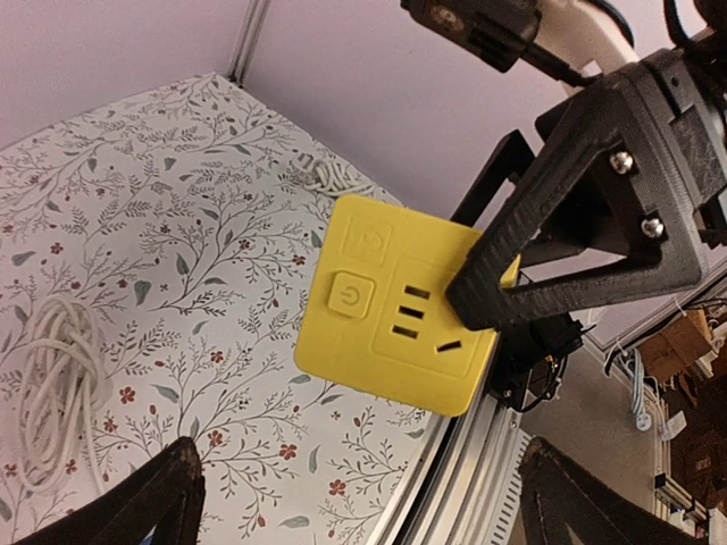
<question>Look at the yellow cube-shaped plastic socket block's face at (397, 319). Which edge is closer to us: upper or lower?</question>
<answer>the upper edge</answer>
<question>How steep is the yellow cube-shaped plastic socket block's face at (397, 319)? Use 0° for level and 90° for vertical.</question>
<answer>56 deg</answer>
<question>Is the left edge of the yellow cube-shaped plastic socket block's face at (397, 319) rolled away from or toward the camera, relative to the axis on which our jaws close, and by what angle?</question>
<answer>away from the camera by 9 deg</answer>
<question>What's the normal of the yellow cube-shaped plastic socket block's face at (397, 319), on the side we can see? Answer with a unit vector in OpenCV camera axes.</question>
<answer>[-0.15, 0.11, -0.98]</answer>
